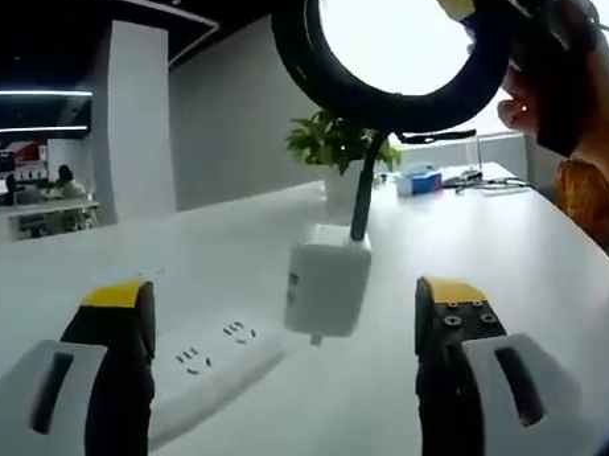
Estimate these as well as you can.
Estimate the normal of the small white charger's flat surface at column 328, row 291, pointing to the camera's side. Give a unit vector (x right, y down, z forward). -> x=-0.13, y=0.21, z=-0.97
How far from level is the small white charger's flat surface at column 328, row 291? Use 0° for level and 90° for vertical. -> 87°.
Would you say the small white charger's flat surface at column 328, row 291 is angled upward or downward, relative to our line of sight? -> Down.
